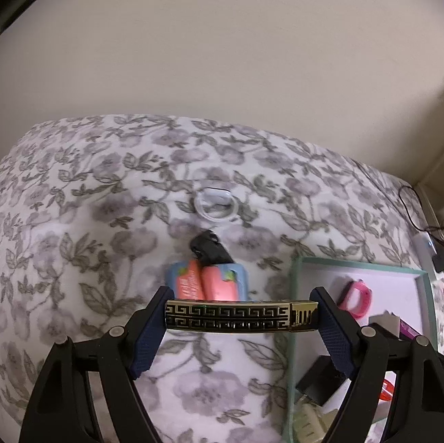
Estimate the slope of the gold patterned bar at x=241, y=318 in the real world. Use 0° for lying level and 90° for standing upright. 7 deg
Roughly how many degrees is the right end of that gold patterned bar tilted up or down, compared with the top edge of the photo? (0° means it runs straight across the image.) 0 deg
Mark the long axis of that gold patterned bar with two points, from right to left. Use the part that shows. x=318, y=315 and x=165, y=314
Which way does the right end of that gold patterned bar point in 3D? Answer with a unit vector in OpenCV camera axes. [1.00, 0.02, -0.06]
